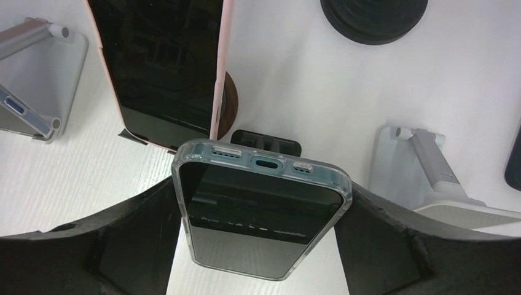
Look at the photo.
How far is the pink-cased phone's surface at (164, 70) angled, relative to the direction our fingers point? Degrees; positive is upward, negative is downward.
1

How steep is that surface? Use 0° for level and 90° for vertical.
55 degrees

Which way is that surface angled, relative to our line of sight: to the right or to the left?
To the left

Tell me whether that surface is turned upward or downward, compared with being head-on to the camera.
Downward

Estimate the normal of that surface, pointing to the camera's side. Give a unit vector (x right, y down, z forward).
x=-0.24, y=0.73, z=-0.63

